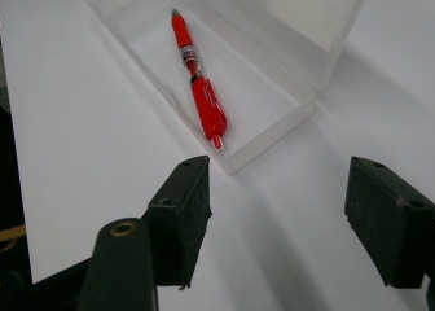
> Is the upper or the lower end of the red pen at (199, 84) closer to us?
Lower.
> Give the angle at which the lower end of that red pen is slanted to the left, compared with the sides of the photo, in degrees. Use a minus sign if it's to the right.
-20
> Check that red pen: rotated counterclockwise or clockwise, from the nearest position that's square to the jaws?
CCW.
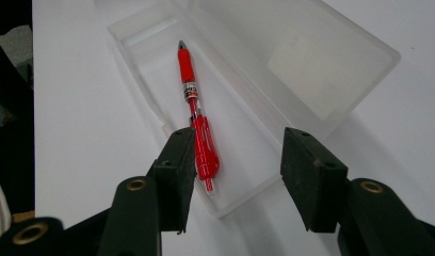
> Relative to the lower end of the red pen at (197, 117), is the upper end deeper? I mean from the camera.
Yes.
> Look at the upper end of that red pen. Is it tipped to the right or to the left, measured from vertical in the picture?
Left.
